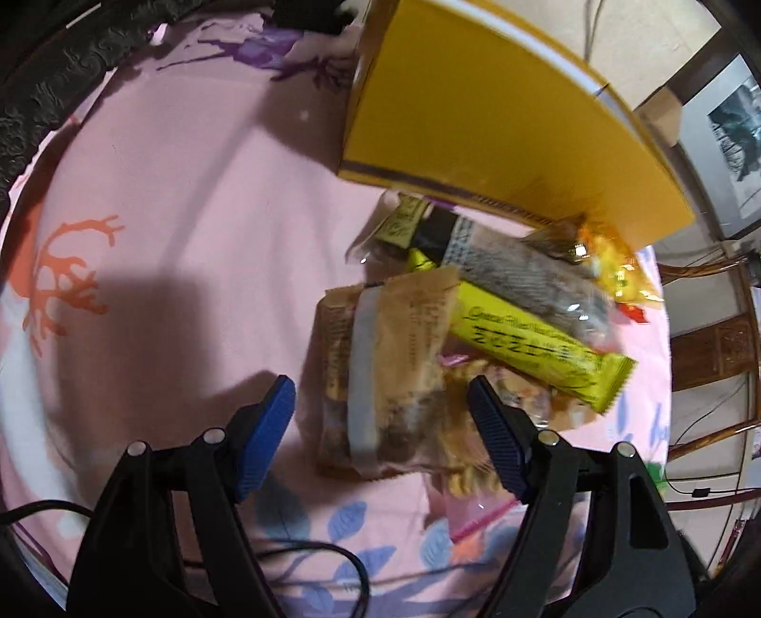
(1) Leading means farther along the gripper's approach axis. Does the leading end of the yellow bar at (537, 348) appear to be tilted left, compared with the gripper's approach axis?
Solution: yep
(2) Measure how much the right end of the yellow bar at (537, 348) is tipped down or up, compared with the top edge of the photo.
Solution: 29 degrees down
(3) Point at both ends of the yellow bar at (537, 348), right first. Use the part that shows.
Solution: (620, 395) and (450, 302)
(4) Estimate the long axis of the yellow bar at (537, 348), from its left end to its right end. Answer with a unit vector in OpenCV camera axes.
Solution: (0.88, 0.45, -0.15)
